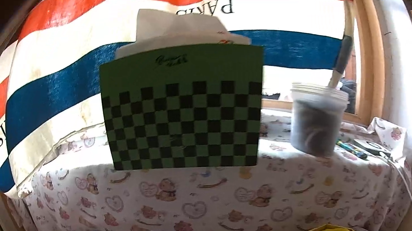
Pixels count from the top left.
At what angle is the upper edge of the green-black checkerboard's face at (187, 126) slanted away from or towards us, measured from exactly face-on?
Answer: 14 degrees towards
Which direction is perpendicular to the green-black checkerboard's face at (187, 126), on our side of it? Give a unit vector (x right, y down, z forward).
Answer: (-0.05, 0.18, -0.98)
